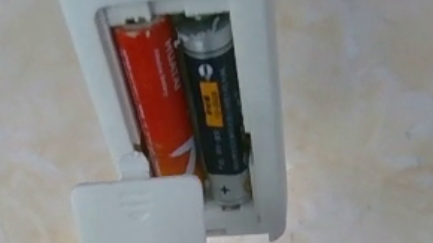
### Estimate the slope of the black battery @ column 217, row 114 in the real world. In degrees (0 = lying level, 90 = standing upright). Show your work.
Ends: lower column 232, row 207; upper column 202, row 15
Axis, upper to lower (right, down, forward): [0.15, 0.87, 0.47]
Up: [-0.24, 0.03, -0.97]
Result: 28°

